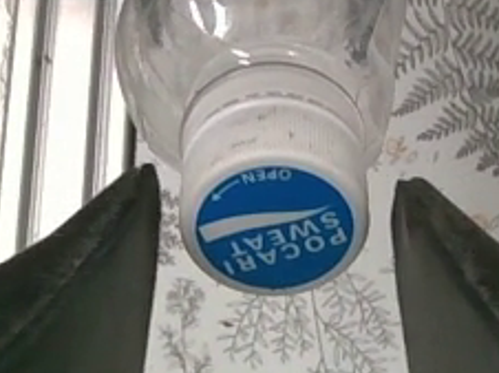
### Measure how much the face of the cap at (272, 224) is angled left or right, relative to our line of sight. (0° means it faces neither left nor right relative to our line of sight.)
2° right.

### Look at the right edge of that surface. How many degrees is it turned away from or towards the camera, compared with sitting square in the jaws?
2° away.

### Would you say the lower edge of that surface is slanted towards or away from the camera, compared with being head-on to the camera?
Away.

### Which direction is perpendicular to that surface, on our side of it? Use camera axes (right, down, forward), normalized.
(0.00, 0.59, -0.81)

